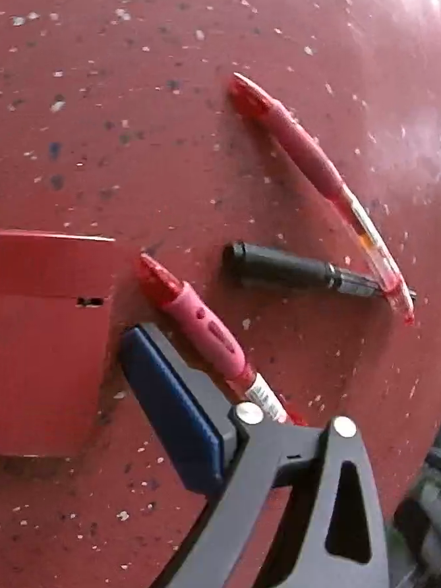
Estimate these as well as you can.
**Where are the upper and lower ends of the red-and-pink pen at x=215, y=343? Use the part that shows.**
x=137, y=260 and x=286, y=428

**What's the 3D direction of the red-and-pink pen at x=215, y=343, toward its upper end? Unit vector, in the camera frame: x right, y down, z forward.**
x=-0.58, y=-0.62, z=-0.53

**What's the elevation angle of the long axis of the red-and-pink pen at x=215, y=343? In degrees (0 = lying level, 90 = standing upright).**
2 degrees.

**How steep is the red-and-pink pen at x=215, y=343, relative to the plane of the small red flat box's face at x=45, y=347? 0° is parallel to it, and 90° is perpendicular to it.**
3 degrees.

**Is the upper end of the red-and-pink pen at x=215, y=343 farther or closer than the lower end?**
Closer.

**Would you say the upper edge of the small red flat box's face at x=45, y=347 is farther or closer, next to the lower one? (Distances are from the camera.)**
Closer.

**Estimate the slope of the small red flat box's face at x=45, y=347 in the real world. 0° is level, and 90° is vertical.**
5 degrees.

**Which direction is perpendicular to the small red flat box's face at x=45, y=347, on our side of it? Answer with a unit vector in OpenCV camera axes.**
x=0.50, y=0.17, z=-0.85

